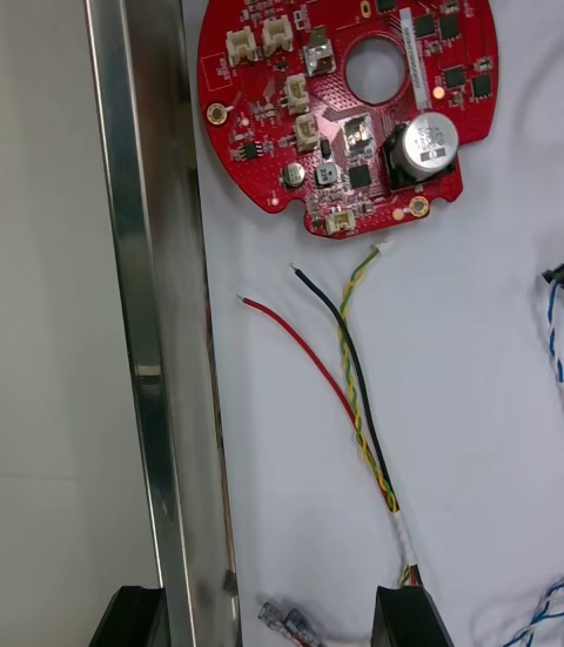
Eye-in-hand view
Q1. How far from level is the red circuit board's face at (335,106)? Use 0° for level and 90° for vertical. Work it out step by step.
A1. Normal (right, down, forward): (0.03, 0.09, -1.00)
Up: (-0.11, 0.15, -0.98)
Result: 9 deg

